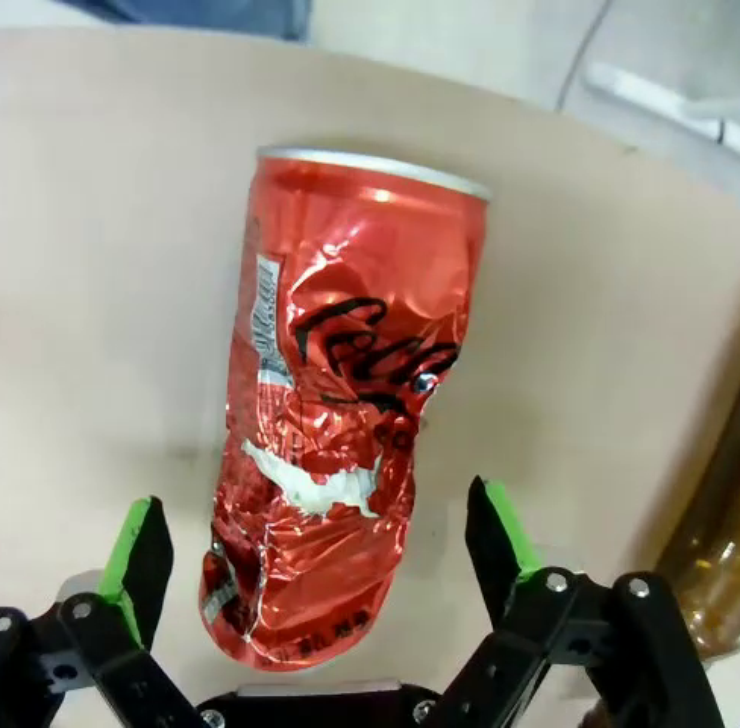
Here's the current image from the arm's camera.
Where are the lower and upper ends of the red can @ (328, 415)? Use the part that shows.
(278, 673) and (372, 156)
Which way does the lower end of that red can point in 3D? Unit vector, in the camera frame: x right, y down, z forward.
(-0.18, 0.95, 0.24)
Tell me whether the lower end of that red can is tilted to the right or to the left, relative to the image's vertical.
Left
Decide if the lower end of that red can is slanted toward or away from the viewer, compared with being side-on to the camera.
Away
